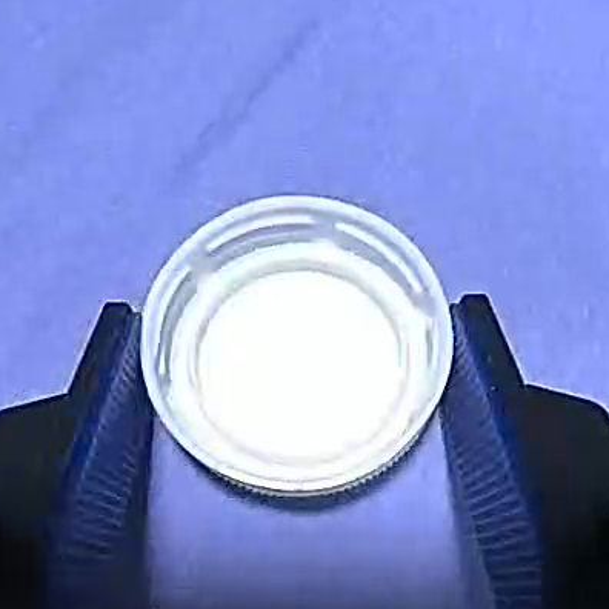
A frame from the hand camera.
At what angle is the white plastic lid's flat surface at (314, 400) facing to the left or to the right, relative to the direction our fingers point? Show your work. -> Normal (right, down, forward): x=-0.06, y=0.09, z=-0.99
Fingers: x=-0.01, y=-0.47, z=0.88
Result: 5 degrees to the left
